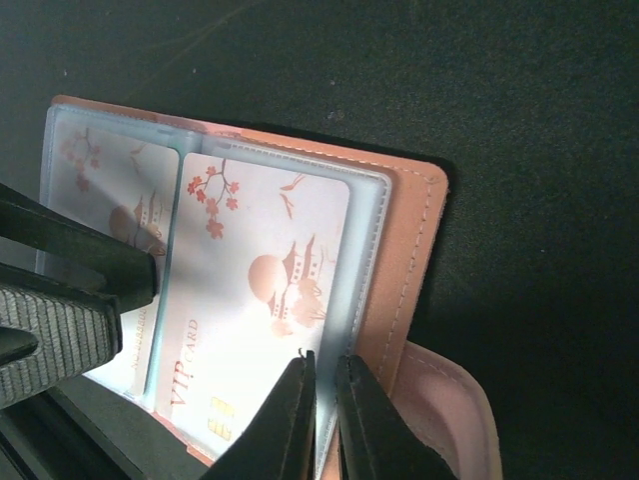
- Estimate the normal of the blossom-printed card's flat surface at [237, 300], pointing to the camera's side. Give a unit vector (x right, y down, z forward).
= x=-0.45, y=0.07, z=-0.89
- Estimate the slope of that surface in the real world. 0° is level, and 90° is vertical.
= 3°
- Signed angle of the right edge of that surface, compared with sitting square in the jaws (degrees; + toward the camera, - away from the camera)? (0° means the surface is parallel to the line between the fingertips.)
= 26
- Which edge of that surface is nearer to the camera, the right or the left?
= right
